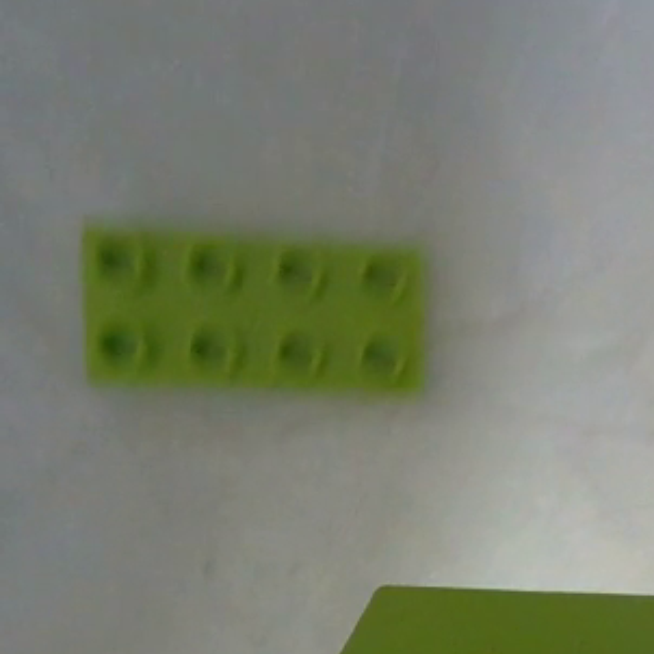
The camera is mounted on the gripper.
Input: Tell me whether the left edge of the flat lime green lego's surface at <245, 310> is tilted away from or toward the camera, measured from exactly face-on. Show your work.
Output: Normal (right, down, forward): (-0.14, -0.13, -0.98)
Result: away
